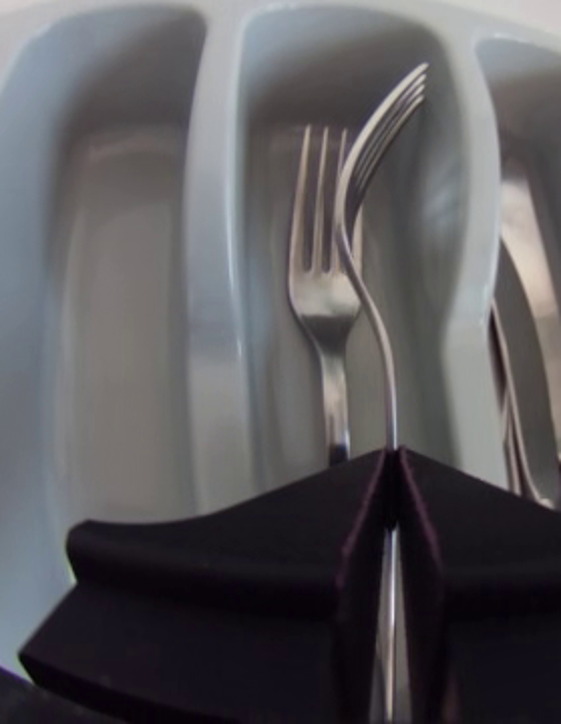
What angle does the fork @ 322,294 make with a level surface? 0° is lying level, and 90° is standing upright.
2 degrees
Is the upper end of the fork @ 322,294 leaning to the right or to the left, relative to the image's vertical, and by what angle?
6 degrees left
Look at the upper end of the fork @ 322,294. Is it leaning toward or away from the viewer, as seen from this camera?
away
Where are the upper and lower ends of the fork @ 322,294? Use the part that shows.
307,125 and 343,462
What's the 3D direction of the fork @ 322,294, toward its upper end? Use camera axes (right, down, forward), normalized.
x=-0.10, y=-0.98, z=0.17
